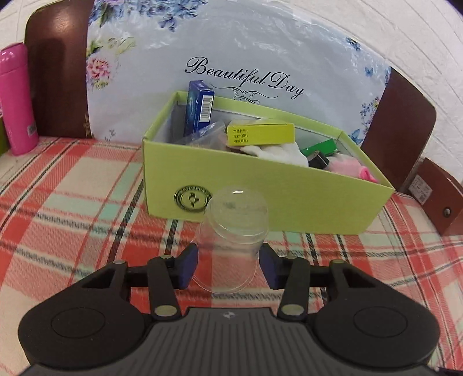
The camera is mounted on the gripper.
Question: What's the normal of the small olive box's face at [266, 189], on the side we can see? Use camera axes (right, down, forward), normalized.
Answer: (0.05, 0.67, -0.74)

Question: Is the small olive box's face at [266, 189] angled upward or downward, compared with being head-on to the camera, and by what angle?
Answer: 43 deg down

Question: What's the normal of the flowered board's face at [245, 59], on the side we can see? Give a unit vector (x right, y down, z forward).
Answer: (0.07, 0.61, -0.79)

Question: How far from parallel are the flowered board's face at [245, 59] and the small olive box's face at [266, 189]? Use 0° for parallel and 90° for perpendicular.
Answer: 5 deg

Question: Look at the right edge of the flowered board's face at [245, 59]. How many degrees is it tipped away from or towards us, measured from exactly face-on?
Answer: 8 deg away

